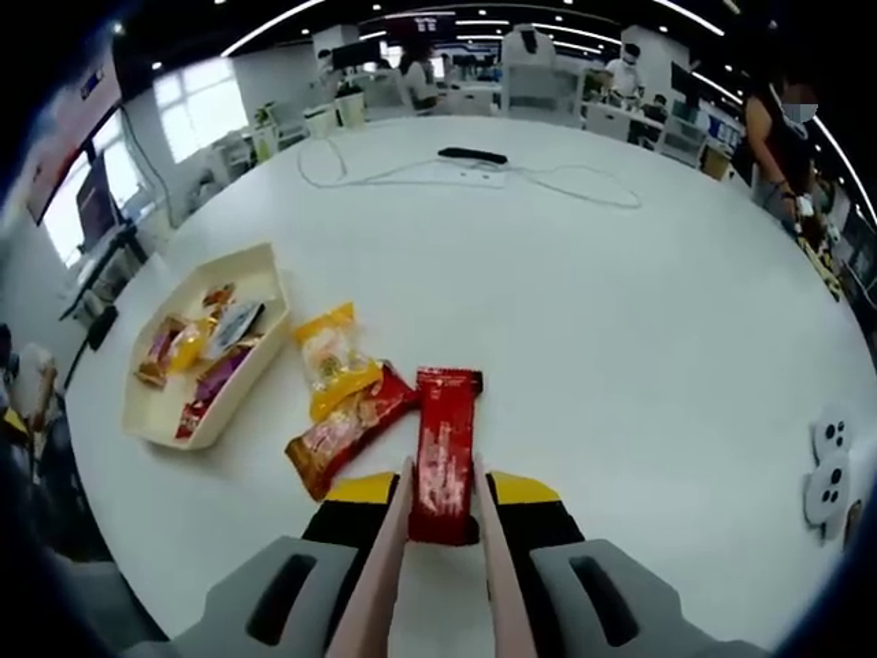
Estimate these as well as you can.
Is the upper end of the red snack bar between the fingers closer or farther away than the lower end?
farther away
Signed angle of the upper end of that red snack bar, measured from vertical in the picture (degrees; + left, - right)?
-4
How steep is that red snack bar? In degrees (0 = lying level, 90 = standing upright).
0°
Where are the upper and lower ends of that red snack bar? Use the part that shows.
(448, 369) and (437, 544)
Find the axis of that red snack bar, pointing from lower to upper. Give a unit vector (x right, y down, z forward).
[0.07, -0.78, 0.62]
